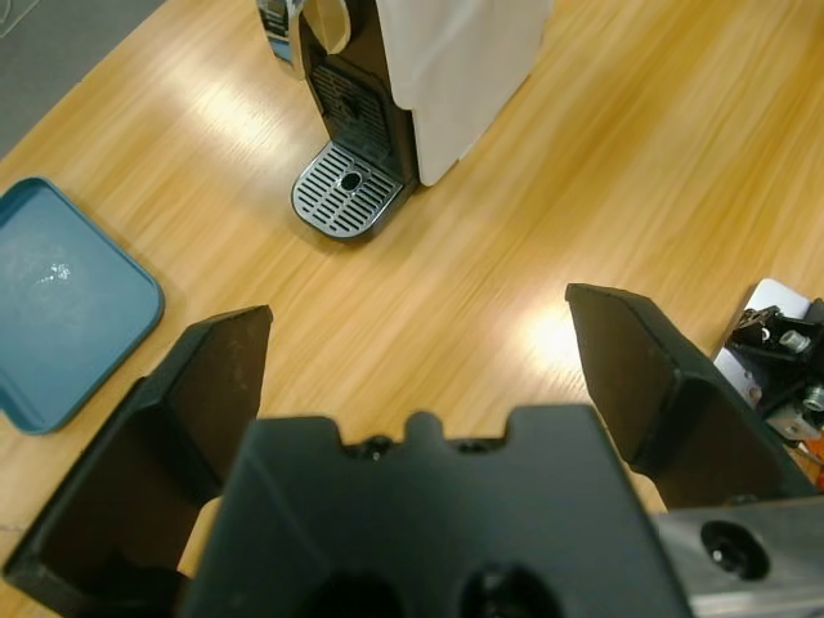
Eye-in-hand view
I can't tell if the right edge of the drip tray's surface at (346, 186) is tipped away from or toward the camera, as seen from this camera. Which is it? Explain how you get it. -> Normal (right, down, forward): x=-0.08, y=-0.29, z=-0.95
Result: toward
